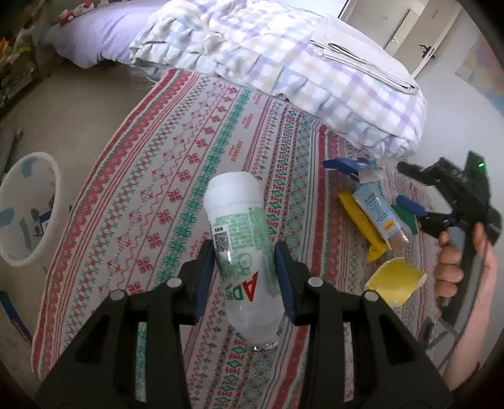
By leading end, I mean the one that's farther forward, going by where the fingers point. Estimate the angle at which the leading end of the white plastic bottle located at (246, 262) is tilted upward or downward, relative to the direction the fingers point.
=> 67° upward.
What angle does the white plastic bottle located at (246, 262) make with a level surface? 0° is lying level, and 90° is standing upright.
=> 15°.
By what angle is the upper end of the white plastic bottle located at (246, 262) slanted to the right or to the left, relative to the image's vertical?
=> 11° to the left.
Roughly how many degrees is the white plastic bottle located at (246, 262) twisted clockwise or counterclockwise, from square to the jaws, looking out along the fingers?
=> 12° counterclockwise.
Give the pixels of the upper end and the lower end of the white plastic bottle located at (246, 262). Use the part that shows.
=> (229, 172) and (264, 351)
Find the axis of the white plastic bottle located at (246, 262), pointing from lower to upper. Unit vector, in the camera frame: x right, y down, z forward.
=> x=-0.19, y=-0.98, z=0.10
